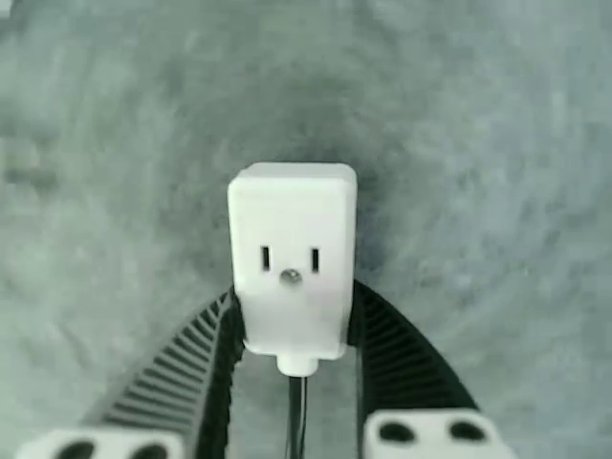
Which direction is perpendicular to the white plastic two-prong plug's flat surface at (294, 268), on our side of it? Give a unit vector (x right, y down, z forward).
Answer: (-0.08, 0.35, -0.93)
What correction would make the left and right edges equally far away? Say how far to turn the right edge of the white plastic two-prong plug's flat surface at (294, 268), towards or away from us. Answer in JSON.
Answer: {"turn": "away", "degrees": 6}
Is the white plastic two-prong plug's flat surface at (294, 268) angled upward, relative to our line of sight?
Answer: nope
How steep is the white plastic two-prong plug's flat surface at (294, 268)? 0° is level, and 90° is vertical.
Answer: 9°
